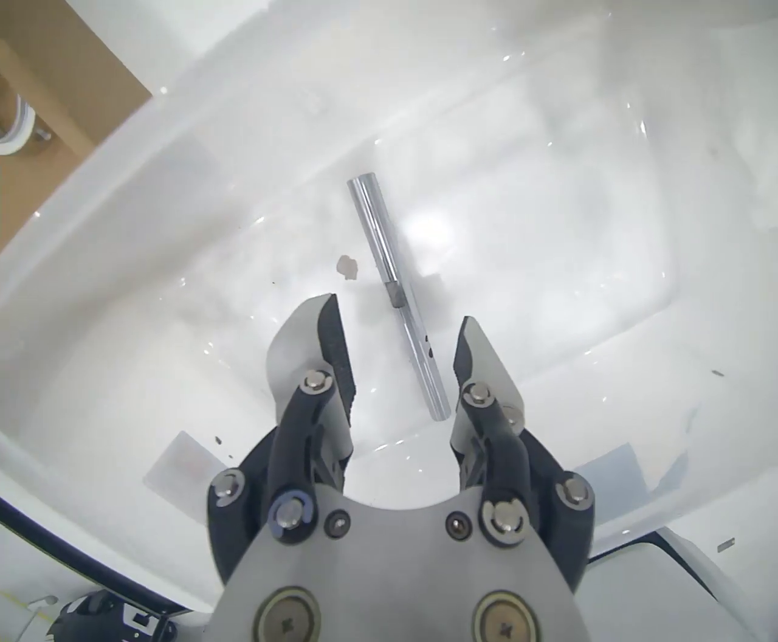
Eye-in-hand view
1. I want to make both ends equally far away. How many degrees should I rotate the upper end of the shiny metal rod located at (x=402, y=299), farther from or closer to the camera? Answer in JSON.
{"turn": "farther", "degrees": 24}
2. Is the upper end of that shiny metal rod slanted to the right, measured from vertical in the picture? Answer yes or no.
No.
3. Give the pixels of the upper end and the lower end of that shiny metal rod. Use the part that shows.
(x=358, y=176) and (x=444, y=419)
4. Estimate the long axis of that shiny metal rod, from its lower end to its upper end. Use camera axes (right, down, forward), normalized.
[-0.33, -0.86, -0.39]
